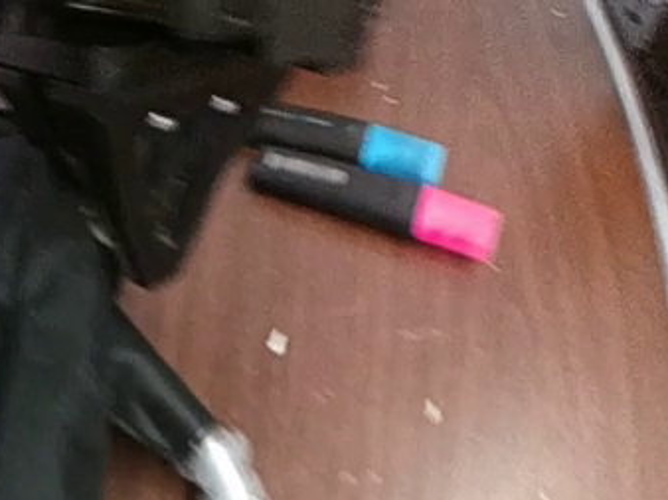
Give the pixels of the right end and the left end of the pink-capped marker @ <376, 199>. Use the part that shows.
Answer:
<499, 239> and <251, 166>
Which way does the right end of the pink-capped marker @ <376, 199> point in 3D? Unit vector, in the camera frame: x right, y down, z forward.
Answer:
(0.95, 0.27, -0.12)
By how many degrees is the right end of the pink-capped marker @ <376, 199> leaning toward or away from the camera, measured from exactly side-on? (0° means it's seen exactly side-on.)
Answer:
5° toward
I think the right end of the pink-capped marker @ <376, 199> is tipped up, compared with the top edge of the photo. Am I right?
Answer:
No
